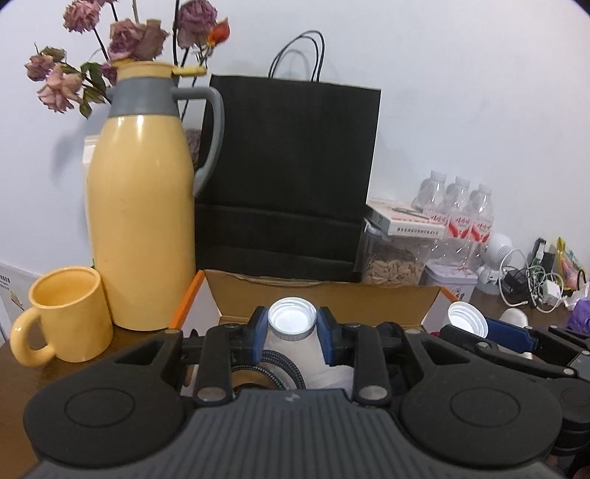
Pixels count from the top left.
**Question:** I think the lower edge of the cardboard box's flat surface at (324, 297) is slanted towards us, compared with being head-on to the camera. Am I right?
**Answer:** No

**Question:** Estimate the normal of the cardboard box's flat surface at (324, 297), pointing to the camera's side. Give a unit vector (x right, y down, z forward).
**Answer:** (0.06, 0.36, -0.93)

